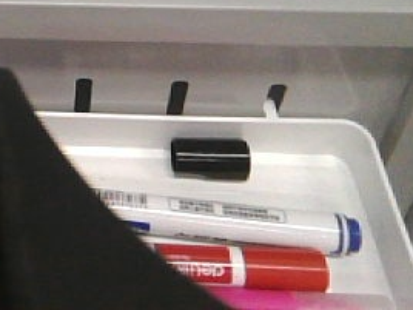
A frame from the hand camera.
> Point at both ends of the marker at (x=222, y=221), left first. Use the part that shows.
(x=97, y=207) and (x=361, y=236)
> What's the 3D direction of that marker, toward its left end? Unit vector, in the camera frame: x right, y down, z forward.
(-0.99, -0.05, -0.10)
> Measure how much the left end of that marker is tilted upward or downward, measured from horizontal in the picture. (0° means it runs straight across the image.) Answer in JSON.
{"direction": "up", "degrees": 6}
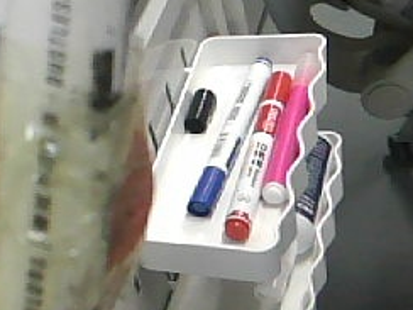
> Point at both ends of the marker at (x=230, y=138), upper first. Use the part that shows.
(x=266, y=59) and (x=195, y=215)
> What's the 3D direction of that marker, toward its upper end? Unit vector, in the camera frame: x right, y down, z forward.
(0.30, -0.67, 0.68)
